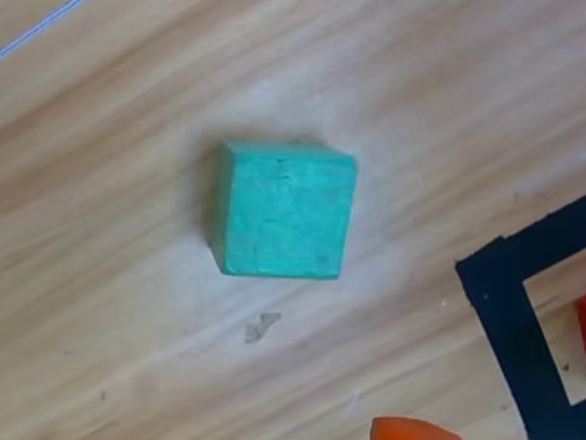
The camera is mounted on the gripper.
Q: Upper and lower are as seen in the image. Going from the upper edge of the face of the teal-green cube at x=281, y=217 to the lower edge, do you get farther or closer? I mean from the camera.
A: farther
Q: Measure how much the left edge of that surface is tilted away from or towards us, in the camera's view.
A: 11° towards us
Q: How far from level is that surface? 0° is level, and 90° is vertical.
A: 1°
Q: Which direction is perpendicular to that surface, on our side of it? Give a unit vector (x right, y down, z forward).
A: (0.20, 0.17, -0.97)
